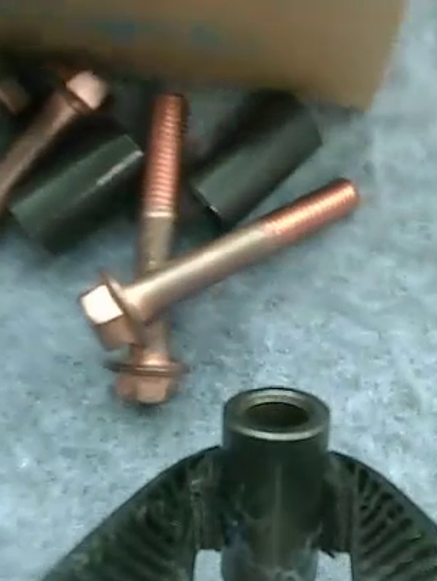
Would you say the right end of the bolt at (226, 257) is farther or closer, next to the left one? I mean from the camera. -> Farther
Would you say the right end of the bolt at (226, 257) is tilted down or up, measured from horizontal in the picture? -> Up
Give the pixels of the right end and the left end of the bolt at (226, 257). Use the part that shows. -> (356, 190) and (91, 326)
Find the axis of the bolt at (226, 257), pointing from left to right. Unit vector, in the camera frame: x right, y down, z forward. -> (0.84, -0.45, 0.31)
